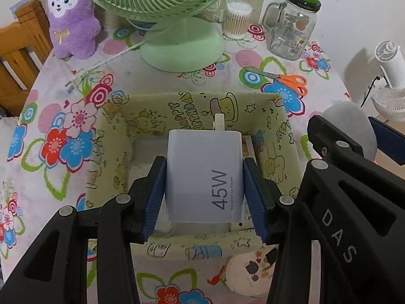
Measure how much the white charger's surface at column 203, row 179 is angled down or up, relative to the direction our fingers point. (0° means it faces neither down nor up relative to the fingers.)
up by 42°

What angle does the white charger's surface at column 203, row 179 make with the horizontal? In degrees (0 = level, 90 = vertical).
7°

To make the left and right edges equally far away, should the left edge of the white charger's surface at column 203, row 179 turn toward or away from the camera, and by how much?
0°

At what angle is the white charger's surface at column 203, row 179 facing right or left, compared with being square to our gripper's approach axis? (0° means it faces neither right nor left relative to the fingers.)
left by 1°

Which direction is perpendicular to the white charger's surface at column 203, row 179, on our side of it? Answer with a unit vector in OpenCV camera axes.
(0.00, -0.26, -0.97)

